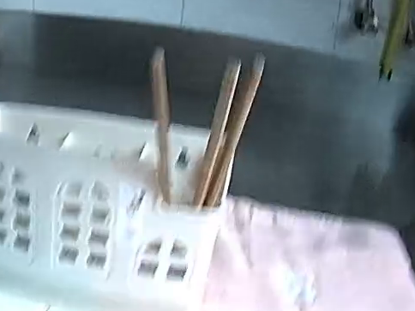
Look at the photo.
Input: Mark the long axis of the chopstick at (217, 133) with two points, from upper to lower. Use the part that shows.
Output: (235, 60) and (196, 206)
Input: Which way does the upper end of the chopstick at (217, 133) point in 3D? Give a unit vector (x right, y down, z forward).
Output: [0.17, -0.59, -0.79]
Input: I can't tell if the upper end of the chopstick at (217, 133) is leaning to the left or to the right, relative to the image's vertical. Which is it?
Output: right
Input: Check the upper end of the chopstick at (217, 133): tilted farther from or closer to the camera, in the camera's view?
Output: closer
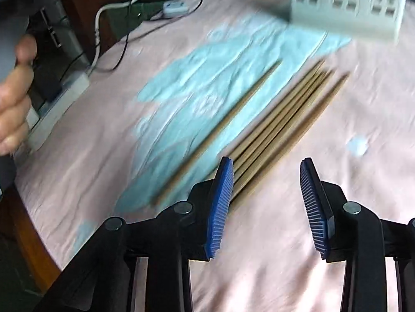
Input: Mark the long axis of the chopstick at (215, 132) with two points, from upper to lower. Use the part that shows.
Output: (280, 60) and (153, 204)
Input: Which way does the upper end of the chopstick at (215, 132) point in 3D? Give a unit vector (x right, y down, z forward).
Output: [0.63, -0.74, 0.25]
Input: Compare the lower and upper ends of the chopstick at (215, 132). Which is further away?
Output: upper
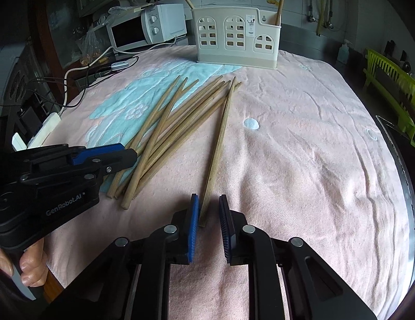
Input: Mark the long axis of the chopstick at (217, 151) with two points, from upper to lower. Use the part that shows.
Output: (233, 76) and (199, 226)
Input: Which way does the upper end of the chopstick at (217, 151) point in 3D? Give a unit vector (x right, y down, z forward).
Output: [0.21, -0.79, 0.57]
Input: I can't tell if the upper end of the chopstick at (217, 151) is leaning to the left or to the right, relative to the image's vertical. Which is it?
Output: right
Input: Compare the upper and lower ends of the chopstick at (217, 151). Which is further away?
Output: upper
